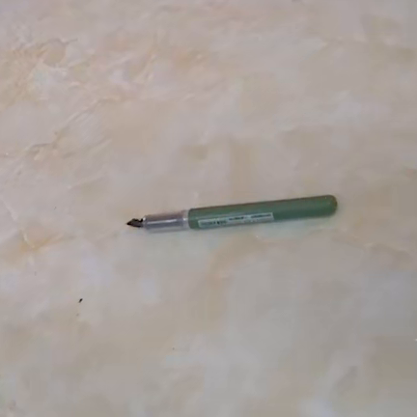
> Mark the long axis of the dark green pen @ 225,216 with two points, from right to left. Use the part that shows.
337,205 and 126,226
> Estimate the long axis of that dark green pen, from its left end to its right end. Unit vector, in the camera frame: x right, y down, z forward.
x=0.93, y=-0.06, z=-0.37
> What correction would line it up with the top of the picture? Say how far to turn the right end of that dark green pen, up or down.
Turn it down by 6°
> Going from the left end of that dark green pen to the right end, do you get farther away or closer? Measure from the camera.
Closer
